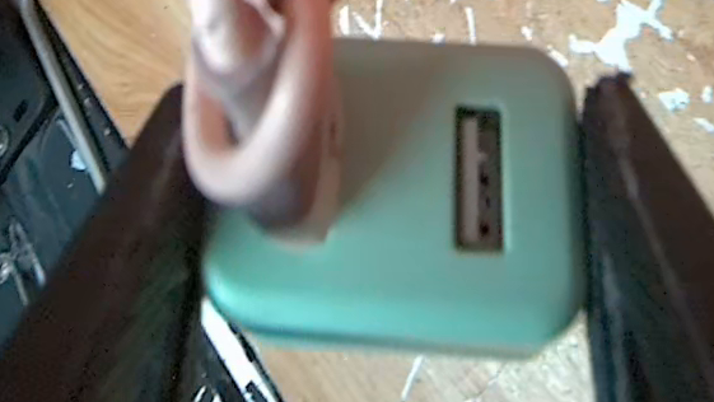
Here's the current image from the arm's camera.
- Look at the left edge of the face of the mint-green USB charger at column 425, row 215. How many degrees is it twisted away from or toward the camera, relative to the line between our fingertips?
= Away by 1 degree
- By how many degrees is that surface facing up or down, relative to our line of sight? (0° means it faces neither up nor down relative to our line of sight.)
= Up by 1 degree
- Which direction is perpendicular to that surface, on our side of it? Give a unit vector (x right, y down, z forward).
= x=-0.04, y=-0.03, z=-1.00
